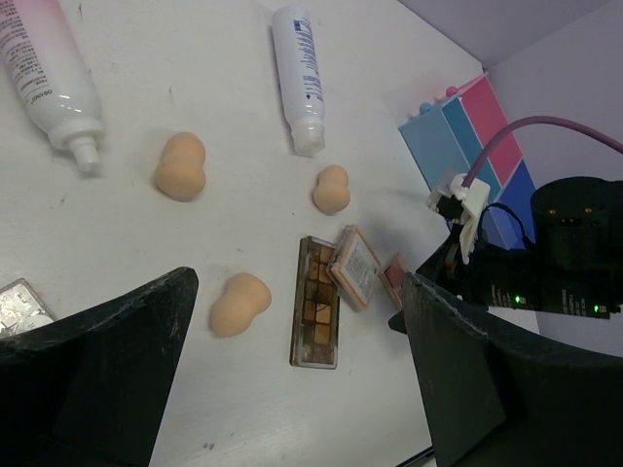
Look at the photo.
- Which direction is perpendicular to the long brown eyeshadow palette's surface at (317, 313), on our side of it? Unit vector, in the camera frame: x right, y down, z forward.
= (0.65, -0.20, -0.73)
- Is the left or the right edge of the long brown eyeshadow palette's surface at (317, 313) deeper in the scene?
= The right edge.
